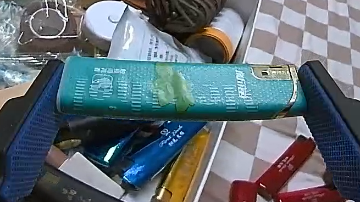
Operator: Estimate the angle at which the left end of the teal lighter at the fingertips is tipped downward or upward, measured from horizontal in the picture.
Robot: Up by 1°.
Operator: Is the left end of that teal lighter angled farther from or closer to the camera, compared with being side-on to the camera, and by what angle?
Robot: Closer by 4°.
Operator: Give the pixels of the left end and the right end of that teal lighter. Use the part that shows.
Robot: (56,86) and (305,90)
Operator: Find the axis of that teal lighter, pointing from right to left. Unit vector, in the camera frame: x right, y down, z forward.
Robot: [-1.00, -0.02, -0.05]
